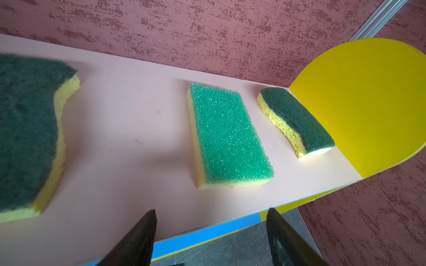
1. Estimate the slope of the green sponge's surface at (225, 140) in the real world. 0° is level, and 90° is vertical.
1 degree
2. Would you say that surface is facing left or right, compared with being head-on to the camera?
right
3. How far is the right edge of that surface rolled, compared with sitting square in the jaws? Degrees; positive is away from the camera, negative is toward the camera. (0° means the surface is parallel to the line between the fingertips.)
19
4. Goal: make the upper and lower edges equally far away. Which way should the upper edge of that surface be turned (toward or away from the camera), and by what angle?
turn it toward the camera by 38 degrees
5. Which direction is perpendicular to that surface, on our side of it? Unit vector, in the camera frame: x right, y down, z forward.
[0.33, -0.61, -0.72]
